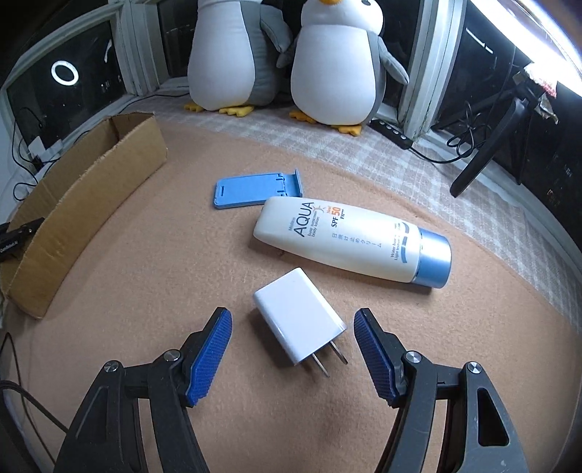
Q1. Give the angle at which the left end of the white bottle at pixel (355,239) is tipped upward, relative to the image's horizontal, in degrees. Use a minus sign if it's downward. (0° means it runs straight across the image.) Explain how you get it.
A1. Ends: left (257,215); right (451,267)
Result: 15

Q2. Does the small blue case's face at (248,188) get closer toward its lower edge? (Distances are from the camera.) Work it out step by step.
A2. Normal (right, down, forward): (0.02, -0.56, -0.83)
Result: yep

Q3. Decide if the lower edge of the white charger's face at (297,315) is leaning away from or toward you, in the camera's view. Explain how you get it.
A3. Normal (right, down, forward): (-0.03, -0.59, -0.81)
Result: toward me

